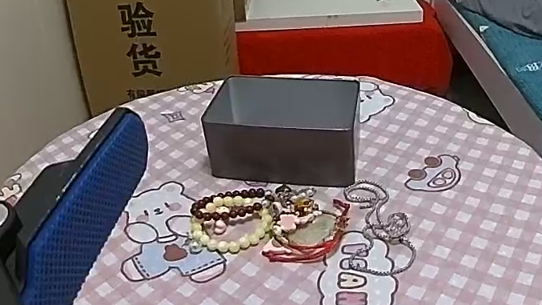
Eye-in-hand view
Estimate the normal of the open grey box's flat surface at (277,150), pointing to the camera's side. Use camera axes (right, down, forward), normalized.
(-0.21, 0.59, -0.78)
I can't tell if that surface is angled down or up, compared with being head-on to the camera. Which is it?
down
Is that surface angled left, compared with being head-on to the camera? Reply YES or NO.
YES
